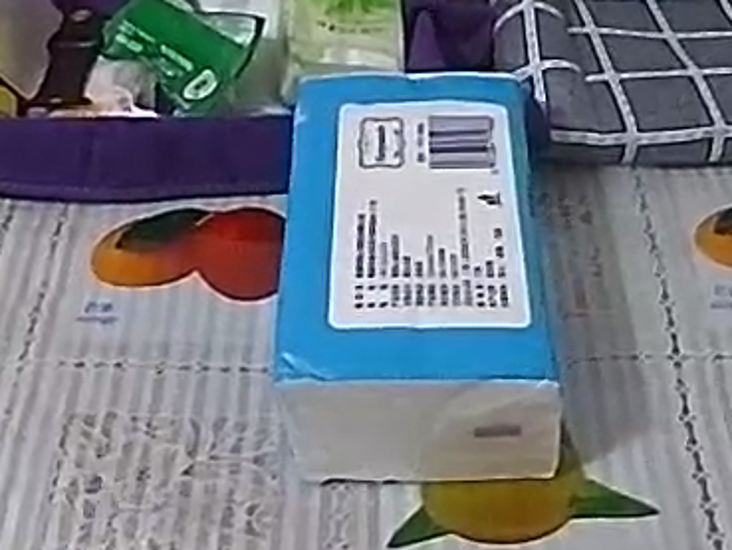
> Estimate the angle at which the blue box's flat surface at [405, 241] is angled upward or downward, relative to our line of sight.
upward by 46°
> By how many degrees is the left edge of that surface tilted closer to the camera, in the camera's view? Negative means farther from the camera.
-1
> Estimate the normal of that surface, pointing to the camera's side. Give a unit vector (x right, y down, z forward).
[-0.03, -0.70, -0.72]
